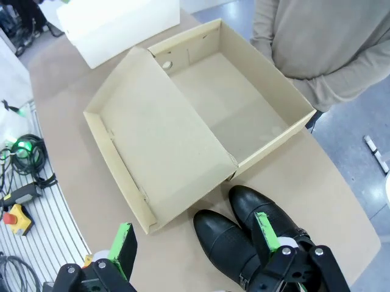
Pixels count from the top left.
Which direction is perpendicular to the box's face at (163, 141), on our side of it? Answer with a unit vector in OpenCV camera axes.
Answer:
(-0.49, -0.02, -0.87)
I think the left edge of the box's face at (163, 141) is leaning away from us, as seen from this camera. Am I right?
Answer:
yes
